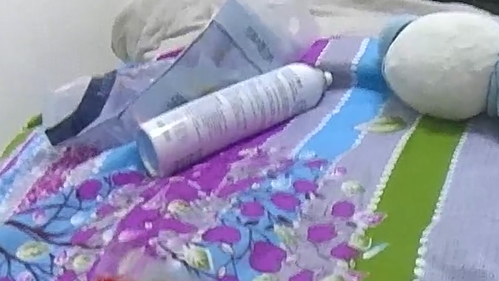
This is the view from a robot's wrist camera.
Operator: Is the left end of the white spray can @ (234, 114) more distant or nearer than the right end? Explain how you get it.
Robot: Ends: left (142, 159); right (330, 75)
Axis, right to left (right, down, forward): (-0.80, 0.36, -0.47)
Result: nearer
